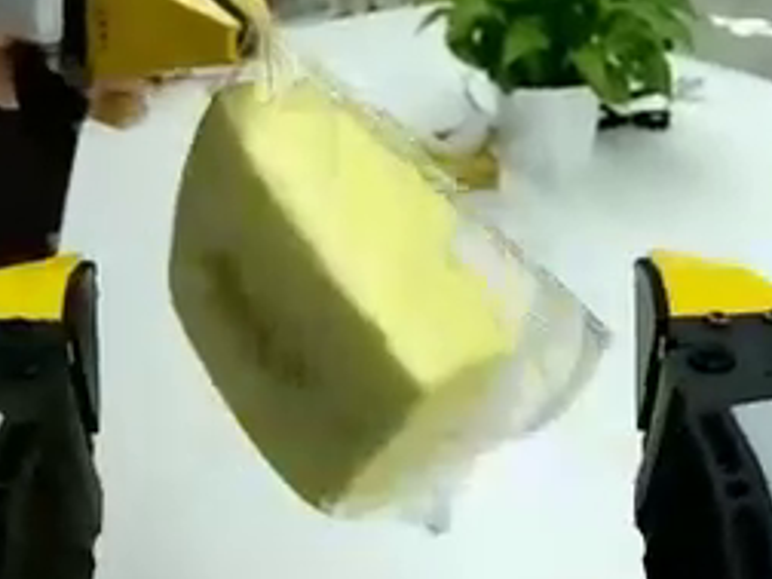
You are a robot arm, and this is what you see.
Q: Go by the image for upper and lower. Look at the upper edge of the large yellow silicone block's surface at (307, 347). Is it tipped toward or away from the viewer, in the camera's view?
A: toward the viewer
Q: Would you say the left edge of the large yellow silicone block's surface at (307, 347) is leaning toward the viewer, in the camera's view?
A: nope
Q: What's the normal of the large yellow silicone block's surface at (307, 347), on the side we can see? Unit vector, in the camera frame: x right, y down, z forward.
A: (-0.72, 0.23, -0.66)
